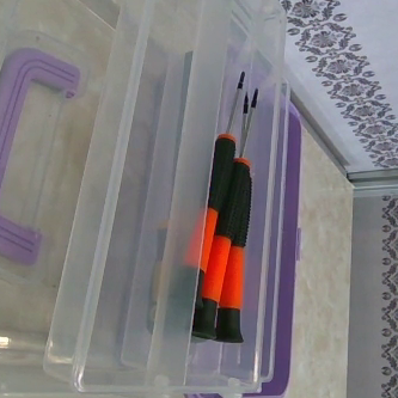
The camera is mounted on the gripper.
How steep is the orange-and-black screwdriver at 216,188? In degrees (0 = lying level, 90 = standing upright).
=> 3°
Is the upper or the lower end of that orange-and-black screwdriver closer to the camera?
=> Lower
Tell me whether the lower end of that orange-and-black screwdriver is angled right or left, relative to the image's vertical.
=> Left
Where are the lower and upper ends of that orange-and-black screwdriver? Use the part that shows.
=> 189,305 and 243,72
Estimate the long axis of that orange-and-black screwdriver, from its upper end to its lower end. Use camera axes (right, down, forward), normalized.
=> [-0.21, 0.84, -0.50]
